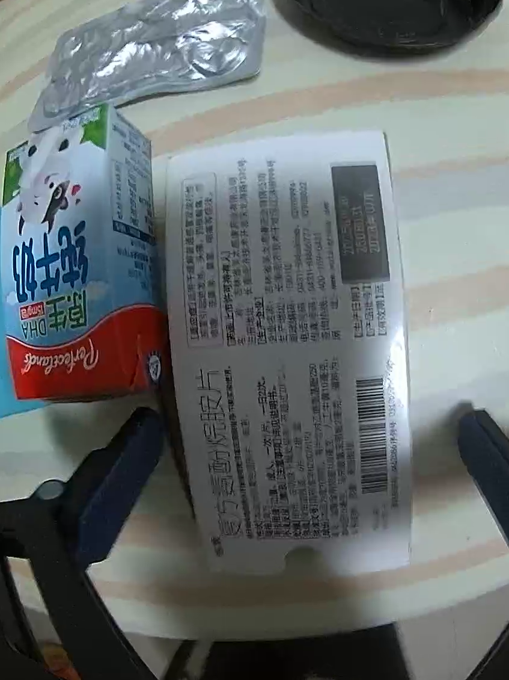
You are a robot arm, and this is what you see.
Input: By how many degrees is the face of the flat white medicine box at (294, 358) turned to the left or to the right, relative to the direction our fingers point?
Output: To the left by 1°
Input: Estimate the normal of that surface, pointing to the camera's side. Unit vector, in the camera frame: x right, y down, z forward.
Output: x=-0.17, y=0.05, z=-0.98
